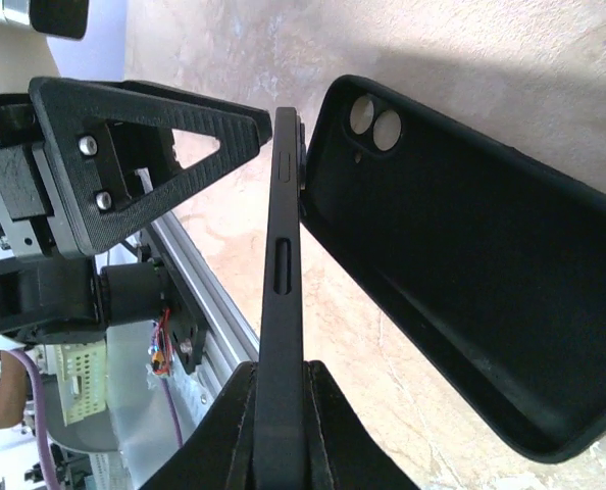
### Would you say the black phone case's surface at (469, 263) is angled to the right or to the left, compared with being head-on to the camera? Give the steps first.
Normal (right, down, forward): x=-0.80, y=0.07, z=-0.59
Result: to the left

